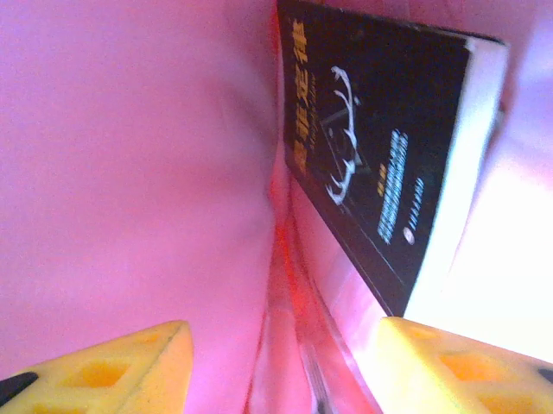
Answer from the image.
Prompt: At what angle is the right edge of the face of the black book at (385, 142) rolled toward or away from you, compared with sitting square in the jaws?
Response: 69° toward me

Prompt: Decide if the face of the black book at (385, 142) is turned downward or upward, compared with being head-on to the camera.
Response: downward

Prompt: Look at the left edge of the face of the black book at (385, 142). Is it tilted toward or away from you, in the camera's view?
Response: away from me

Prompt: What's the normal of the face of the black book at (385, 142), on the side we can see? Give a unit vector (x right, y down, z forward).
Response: x=-0.93, y=0.26, z=-0.26

